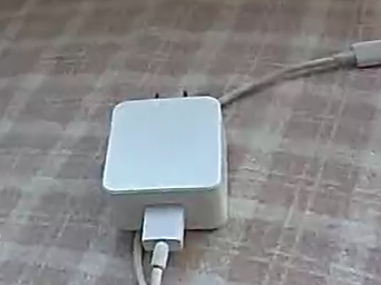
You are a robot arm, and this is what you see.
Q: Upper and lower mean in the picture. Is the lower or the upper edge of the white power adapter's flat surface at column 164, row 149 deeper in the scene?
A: upper
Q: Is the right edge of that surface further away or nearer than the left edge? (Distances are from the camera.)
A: nearer
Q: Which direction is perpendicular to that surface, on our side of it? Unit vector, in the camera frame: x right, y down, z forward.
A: (-0.17, -0.73, -0.66)
